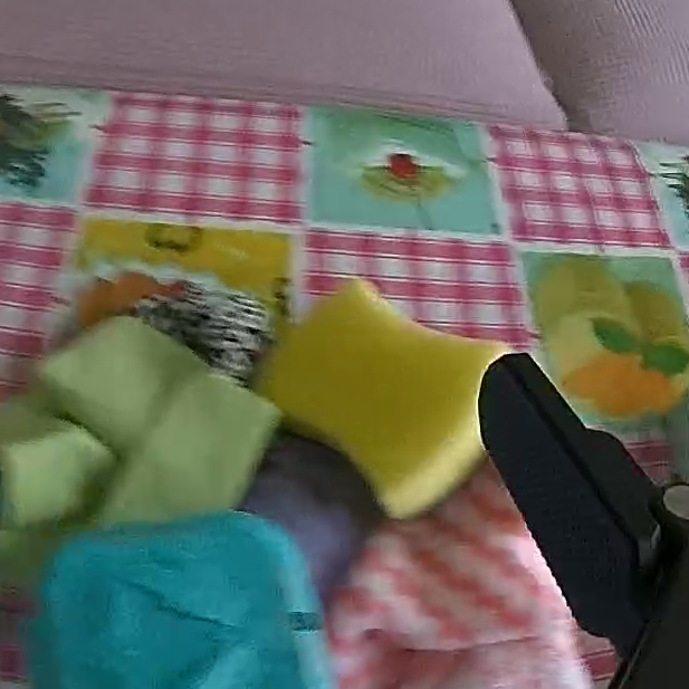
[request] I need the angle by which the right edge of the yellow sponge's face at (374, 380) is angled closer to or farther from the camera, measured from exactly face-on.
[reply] closer to the camera by 20 deg
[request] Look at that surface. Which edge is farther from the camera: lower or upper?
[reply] the upper edge
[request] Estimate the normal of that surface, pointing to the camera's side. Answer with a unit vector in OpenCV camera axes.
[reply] (-0.33, -0.49, -0.80)
